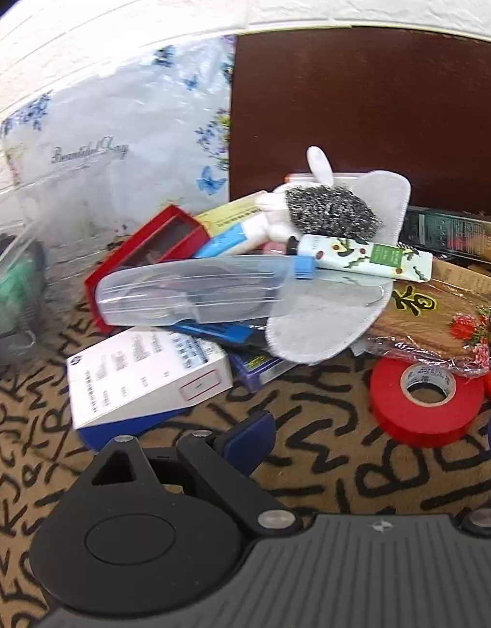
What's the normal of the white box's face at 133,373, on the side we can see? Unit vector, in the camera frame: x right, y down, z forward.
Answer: x=-0.13, y=-0.76, z=-0.63
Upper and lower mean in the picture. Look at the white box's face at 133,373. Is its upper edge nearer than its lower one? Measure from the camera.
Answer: no
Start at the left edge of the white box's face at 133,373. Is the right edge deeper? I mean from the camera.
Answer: no
